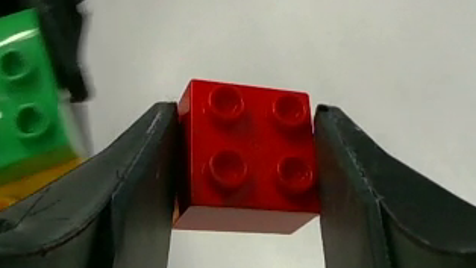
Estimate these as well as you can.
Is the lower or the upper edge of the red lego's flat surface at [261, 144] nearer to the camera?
Lower.
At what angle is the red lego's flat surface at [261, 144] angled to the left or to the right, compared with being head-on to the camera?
Right by 18°.
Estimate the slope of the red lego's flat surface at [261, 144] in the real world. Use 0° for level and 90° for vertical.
47°.
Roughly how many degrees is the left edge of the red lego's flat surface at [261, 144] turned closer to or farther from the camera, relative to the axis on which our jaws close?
Closer by 17°.
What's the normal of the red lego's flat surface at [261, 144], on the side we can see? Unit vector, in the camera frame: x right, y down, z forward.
(0.26, -0.40, -0.88)
